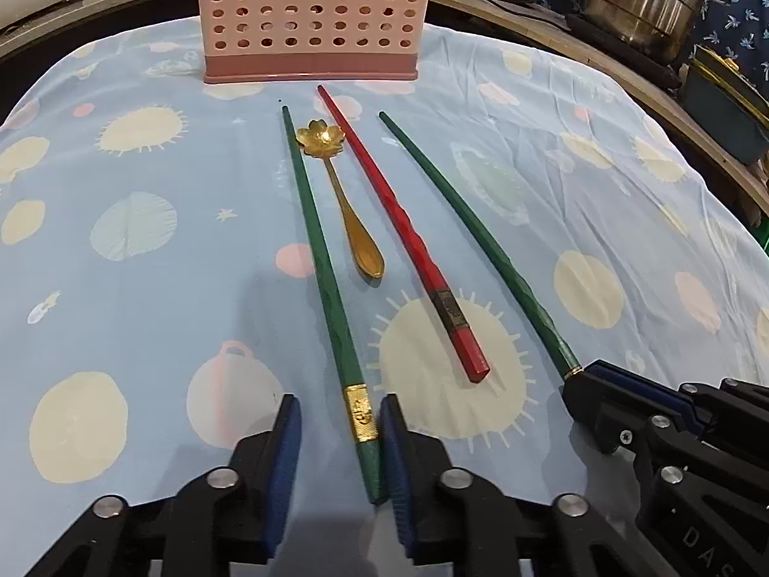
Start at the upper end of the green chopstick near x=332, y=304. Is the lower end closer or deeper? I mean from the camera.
Closer

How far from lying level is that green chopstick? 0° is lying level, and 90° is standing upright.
1°

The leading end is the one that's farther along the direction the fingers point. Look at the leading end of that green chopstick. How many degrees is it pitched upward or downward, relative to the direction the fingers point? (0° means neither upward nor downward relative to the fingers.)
Up by 40°

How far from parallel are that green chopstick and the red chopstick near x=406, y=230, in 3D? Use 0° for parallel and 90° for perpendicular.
4°

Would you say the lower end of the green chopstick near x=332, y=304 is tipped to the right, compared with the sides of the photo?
Yep

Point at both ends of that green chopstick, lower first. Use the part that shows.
x=382, y=503 and x=284, y=105

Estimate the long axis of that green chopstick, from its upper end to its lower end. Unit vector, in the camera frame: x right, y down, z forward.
x=0.27, y=0.78, z=-0.56

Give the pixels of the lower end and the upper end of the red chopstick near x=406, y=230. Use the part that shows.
x=482, y=380 and x=318, y=85

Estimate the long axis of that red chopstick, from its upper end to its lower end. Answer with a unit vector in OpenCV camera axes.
x=0.34, y=0.77, z=-0.53

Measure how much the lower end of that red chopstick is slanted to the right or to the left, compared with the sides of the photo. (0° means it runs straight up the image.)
Right by 29°

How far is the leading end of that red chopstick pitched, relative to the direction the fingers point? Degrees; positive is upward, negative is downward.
40

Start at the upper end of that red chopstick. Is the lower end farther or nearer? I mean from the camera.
Nearer

